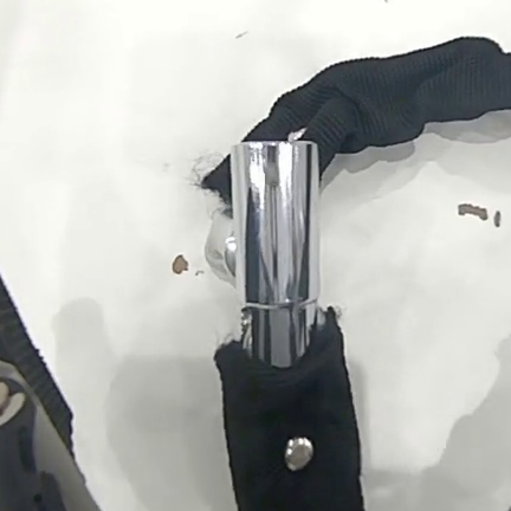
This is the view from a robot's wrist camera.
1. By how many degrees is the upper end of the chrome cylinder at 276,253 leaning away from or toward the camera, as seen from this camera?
7 deg toward
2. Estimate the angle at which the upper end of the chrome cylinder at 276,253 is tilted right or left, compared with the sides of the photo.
2 deg left
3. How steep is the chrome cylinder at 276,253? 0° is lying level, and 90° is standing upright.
24 deg
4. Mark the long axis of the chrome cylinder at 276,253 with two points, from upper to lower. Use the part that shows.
273,141 and 280,366
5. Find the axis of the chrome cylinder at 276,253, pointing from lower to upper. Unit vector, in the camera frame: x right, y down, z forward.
(-0.03, -0.99, -0.12)
